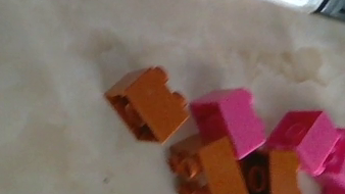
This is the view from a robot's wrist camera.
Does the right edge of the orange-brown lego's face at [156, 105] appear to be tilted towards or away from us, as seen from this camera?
Away from us.
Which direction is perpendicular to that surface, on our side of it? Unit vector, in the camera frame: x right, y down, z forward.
x=0.42, y=-0.05, z=-0.91
